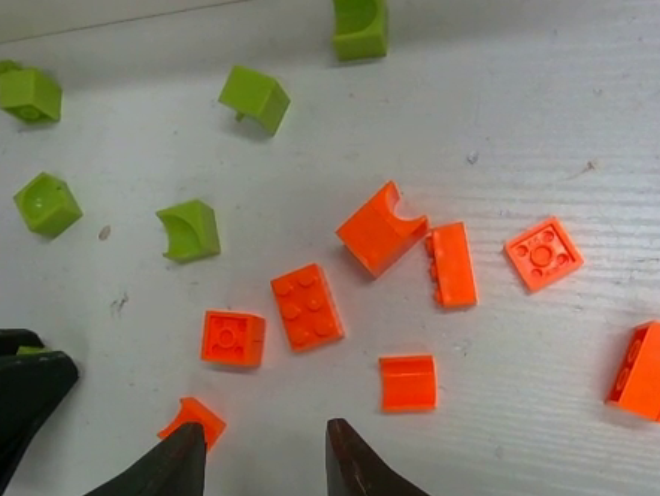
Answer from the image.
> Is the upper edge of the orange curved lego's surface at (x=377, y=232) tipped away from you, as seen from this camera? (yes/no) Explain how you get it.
Normal (right, down, forward): [-0.24, -0.17, -0.96]
Result: yes
